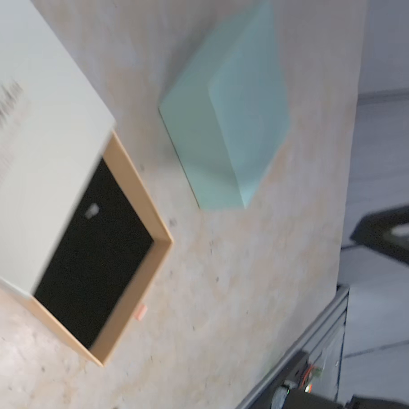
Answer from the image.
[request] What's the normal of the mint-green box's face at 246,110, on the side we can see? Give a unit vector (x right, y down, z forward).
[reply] x=0.87, y=0.01, z=-0.48
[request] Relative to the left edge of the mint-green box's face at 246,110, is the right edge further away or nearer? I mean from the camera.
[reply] further away
